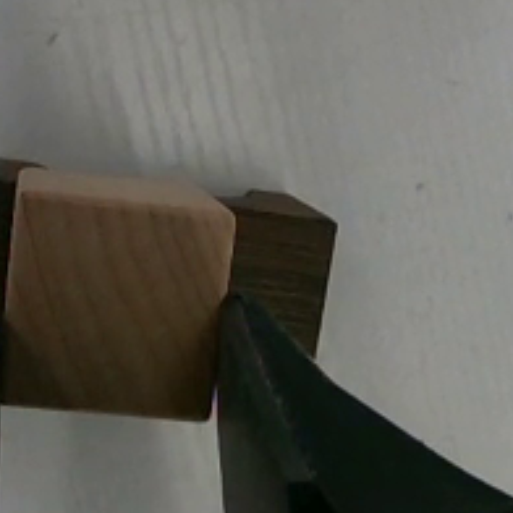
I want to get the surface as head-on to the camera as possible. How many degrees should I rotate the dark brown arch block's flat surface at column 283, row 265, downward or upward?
turn it 12 degrees up
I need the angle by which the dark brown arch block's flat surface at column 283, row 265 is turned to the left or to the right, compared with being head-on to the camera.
17 degrees right
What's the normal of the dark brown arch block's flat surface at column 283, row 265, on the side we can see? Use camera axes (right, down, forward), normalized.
(0.27, 0.20, -0.94)
